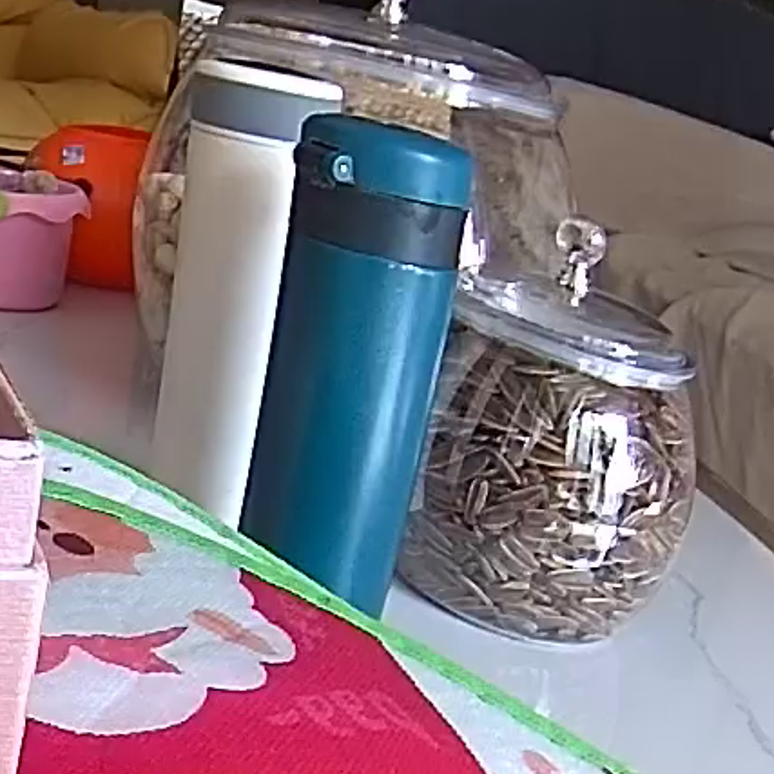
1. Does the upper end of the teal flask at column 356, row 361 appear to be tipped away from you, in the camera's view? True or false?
false
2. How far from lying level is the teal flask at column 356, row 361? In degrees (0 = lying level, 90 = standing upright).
86°
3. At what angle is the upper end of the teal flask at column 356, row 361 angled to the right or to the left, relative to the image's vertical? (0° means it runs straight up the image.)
to the right by 9°
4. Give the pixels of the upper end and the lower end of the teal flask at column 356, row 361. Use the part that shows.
column 389, row 124 and column 310, row 597
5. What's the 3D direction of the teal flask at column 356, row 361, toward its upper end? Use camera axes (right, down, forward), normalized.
x=0.21, y=-0.93, z=-0.29
